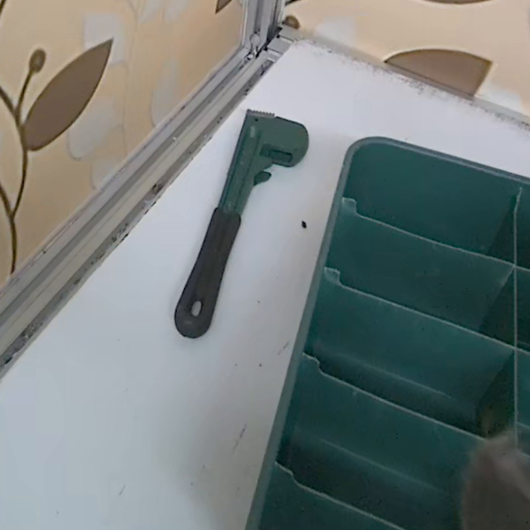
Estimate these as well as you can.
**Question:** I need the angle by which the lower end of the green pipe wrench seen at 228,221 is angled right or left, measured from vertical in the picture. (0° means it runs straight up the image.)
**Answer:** 23° left

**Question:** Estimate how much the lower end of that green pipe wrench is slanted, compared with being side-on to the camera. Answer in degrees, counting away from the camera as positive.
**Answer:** -41

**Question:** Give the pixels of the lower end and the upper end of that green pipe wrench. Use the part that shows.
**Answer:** 179,334 and 275,111

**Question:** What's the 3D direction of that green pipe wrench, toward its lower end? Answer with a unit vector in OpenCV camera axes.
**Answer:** [-0.29, 0.74, -0.61]

